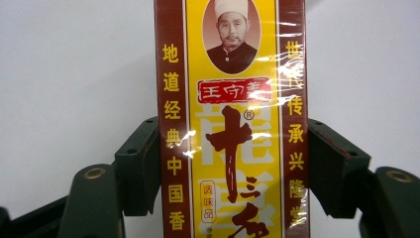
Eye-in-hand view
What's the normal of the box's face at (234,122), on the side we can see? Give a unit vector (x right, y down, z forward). (0.01, 0.04, -1.00)
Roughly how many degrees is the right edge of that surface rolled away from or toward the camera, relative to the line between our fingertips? Away by 1 degree
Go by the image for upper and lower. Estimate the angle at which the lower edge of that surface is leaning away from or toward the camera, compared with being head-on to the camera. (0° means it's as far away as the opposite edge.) Away by 3 degrees
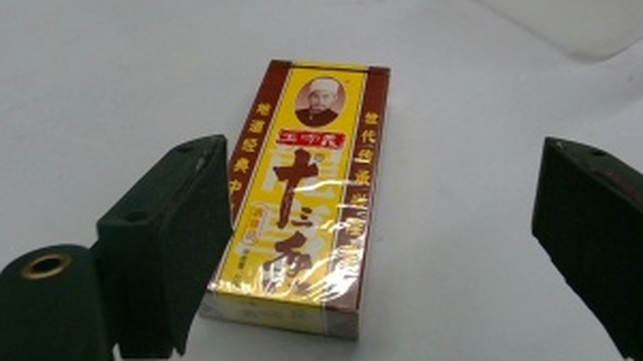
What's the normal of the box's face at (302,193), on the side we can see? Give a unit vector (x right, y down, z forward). (-0.07, -0.60, -0.80)
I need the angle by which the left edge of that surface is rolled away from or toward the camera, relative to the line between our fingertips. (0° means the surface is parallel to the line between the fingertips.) Away by 3 degrees
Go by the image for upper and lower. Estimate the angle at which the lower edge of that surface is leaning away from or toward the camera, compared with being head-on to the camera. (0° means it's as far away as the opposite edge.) Toward by 36 degrees
